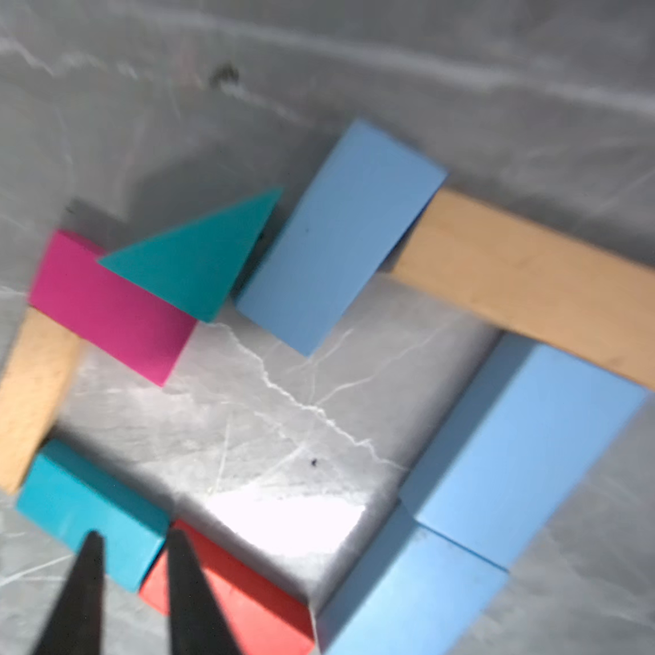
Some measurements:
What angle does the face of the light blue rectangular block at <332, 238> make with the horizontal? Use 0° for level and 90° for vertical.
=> 1°.
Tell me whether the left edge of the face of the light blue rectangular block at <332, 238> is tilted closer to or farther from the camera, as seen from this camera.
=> Closer.
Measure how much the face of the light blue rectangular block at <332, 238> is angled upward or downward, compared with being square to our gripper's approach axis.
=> 16° up.
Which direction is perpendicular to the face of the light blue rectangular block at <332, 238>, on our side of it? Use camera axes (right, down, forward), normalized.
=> x=0.25, y=0.16, z=-0.95
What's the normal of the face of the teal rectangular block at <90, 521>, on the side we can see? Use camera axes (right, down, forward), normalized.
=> x=0.22, y=0.14, z=-0.97
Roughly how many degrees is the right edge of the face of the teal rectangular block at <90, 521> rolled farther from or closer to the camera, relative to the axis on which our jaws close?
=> 16° closer.
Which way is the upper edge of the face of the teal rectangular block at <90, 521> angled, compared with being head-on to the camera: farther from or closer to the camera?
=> Closer.
